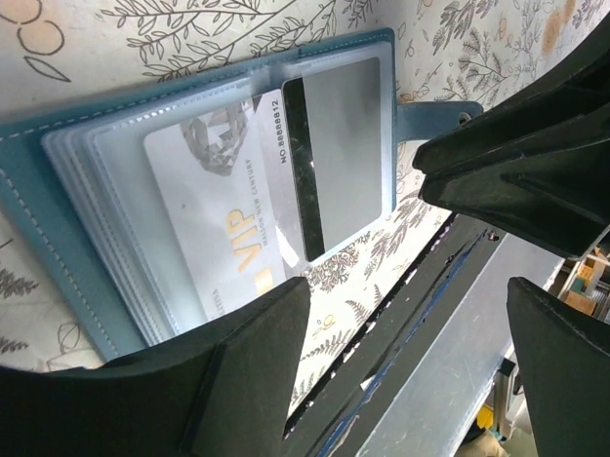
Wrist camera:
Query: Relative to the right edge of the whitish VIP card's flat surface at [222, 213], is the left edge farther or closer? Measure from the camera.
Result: Closer
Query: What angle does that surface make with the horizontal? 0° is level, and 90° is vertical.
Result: 1°
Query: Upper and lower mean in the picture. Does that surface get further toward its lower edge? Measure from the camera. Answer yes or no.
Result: Yes
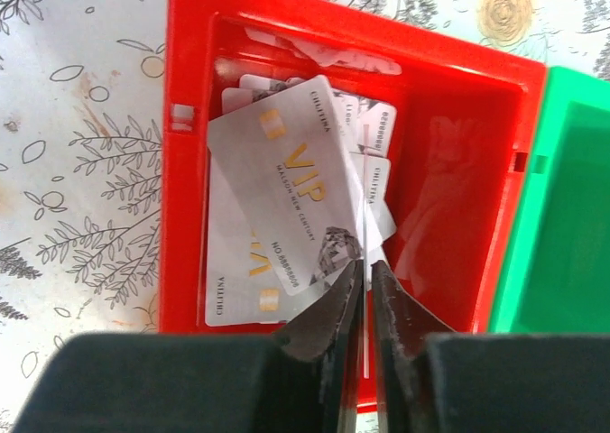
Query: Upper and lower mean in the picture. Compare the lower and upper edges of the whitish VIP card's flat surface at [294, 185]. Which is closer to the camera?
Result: The upper edge
